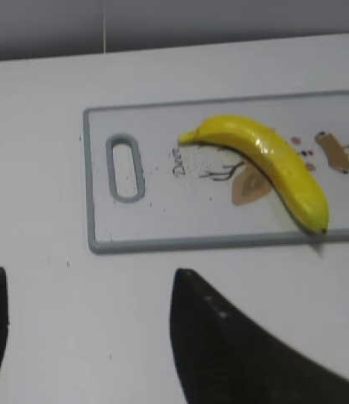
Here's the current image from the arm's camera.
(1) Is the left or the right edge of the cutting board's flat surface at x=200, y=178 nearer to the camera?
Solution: left
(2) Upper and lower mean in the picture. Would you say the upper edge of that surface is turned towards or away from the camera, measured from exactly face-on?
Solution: away
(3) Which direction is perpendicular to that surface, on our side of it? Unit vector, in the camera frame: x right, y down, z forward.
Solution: [0.09, -0.62, -0.78]
